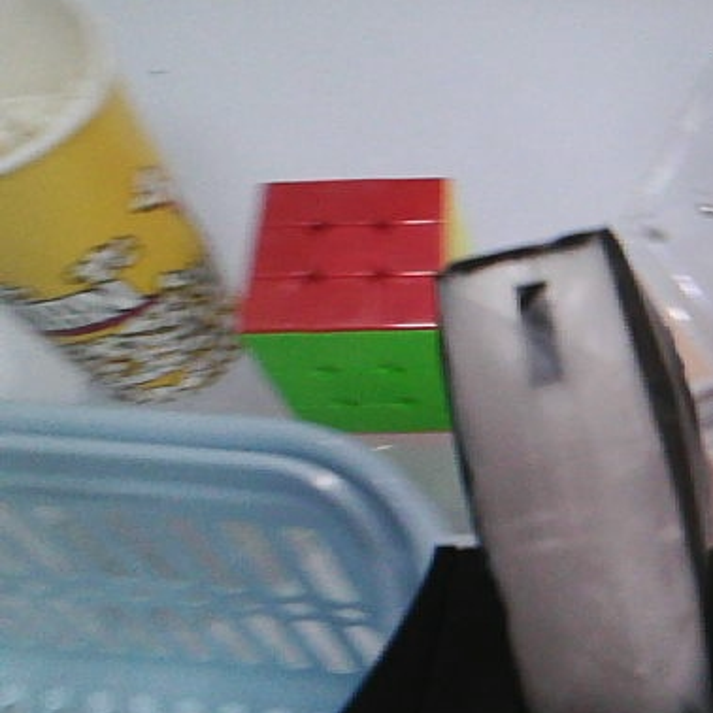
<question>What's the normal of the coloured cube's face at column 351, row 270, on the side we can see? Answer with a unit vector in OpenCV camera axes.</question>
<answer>(-0.20, -0.57, -0.80)</answer>
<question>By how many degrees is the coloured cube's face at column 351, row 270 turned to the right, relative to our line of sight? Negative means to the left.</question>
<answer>-15</answer>
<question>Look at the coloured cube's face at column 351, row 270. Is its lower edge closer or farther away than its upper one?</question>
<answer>closer</answer>
